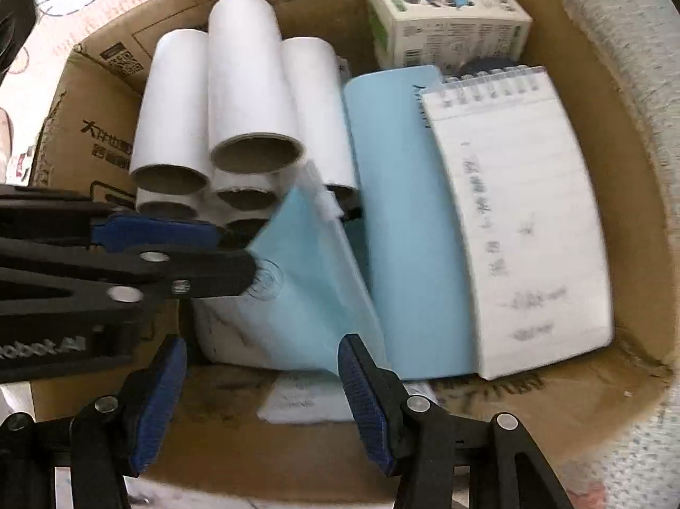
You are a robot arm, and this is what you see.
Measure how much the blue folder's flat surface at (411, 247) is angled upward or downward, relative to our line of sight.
3 deg up
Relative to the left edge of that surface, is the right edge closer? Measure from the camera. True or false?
true
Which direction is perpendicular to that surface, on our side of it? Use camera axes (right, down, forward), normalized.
x=-0.44, y=-0.04, z=-0.90
